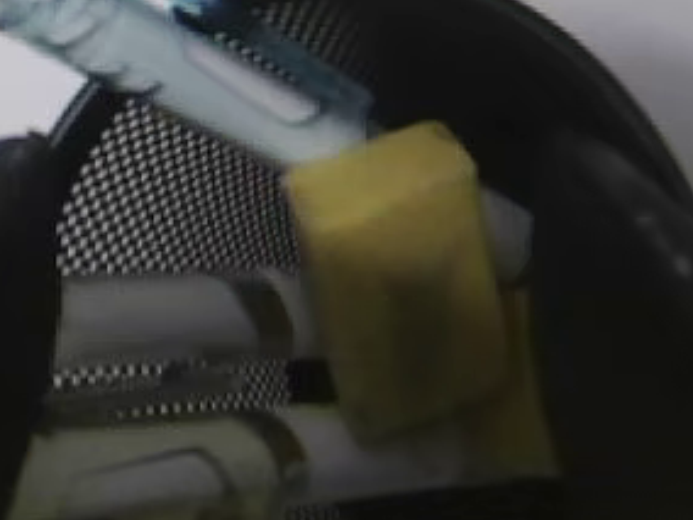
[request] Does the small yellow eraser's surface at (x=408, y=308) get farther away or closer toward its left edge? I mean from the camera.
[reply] Farther away
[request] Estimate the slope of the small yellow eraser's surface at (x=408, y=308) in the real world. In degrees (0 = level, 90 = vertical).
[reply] 7°
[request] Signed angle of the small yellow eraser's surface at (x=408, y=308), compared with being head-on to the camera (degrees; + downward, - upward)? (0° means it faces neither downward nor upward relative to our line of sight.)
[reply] -1
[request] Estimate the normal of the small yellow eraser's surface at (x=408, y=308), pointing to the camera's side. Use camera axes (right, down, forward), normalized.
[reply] (-0.19, -0.05, -0.98)
